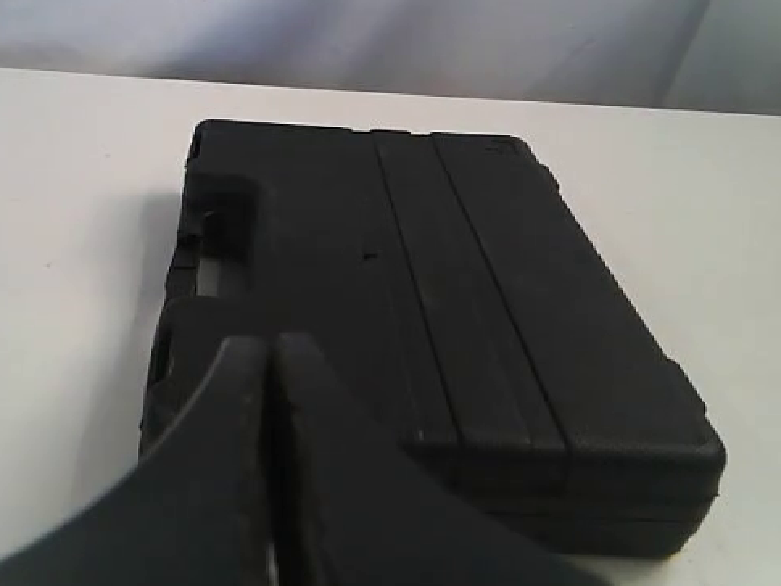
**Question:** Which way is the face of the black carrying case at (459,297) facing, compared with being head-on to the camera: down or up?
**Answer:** Up.

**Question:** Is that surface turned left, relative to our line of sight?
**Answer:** No.

